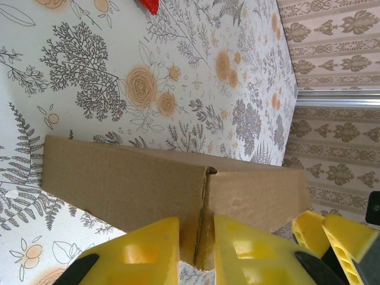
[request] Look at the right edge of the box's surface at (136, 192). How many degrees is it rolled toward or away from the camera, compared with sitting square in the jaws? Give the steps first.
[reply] Normal (right, down, forward): (-0.58, -0.07, -0.81)
Line between the fingertips: (1.00, -0.02, -0.02)
Result: 34 deg toward.
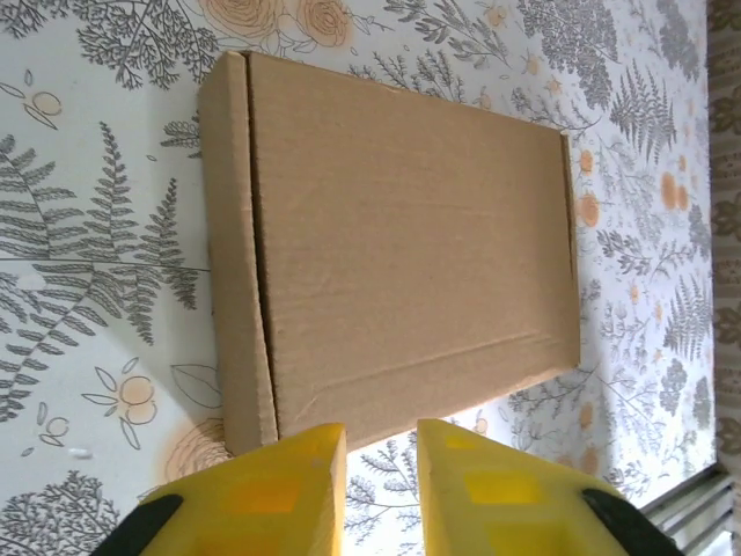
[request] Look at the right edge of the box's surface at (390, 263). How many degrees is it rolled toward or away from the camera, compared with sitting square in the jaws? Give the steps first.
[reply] Normal (right, down, forward): (0.61, -0.05, -0.79)
Line between the fingertips: (1.00, -0.02, -0.02)
Result: 39 deg away.
